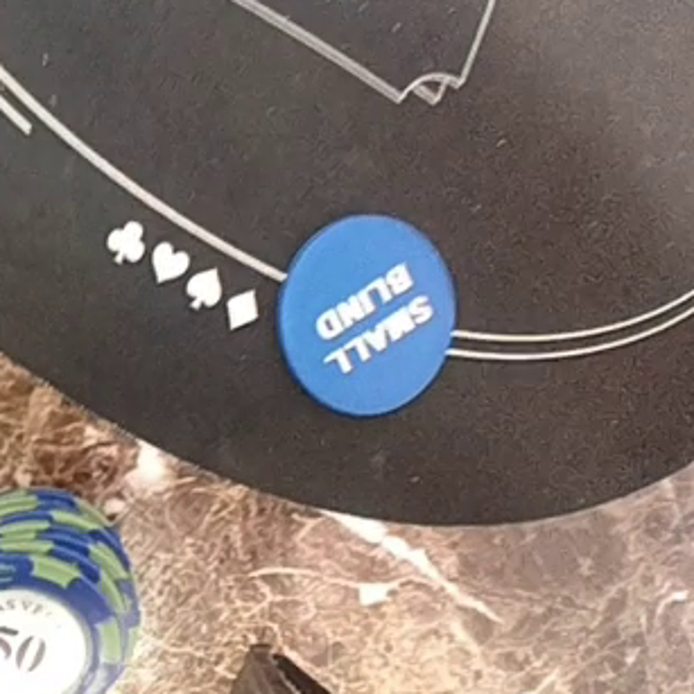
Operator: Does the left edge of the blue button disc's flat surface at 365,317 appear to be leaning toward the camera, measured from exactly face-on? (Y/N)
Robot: Y
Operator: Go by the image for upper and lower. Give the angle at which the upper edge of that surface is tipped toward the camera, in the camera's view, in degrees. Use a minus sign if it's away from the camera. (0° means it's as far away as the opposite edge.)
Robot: 2
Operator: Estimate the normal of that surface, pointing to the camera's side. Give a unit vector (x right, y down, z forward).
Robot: [0.36, 0.07, -0.93]
